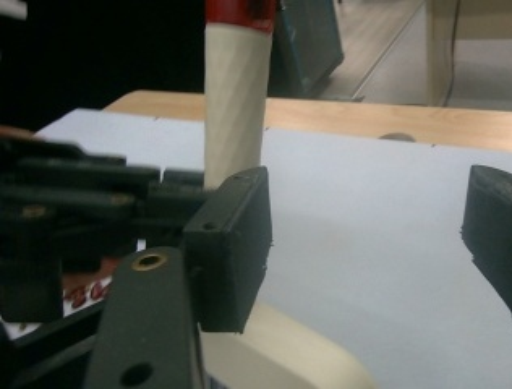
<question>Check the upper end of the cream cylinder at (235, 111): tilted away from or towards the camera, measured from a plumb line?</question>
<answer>Away.</answer>
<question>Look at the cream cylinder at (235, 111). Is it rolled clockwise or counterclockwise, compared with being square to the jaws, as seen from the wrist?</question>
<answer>Clockwise.</answer>
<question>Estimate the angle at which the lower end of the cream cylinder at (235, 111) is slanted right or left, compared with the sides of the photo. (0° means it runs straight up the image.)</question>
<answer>6 degrees left.</answer>
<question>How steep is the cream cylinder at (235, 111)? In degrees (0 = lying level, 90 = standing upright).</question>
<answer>56 degrees.</answer>
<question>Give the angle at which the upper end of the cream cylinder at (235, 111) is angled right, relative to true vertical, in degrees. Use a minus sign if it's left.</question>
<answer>30</answer>
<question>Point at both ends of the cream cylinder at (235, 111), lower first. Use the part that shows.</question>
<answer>(227, 189) and (243, 27)</answer>
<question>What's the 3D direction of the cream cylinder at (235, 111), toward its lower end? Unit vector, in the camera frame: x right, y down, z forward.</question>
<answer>(-0.11, 0.95, 0.30)</answer>
